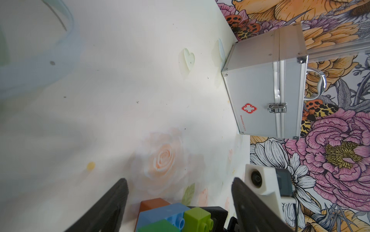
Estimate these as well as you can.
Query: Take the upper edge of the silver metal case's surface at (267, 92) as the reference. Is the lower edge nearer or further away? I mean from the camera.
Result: Further away.
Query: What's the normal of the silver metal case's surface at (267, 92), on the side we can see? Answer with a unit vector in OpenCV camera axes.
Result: (-0.41, 0.72, -0.55)
